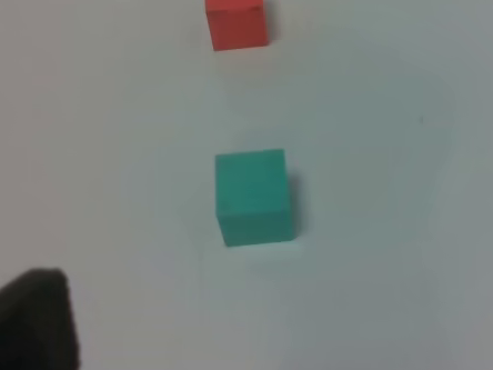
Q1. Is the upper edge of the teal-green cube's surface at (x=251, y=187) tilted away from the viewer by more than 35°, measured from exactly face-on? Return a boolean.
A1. False

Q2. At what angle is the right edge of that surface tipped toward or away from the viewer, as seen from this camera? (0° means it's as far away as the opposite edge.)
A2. Toward the viewer by 6°.

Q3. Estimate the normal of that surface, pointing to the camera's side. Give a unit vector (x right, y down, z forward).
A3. x=-0.10, y=-0.45, z=-0.89

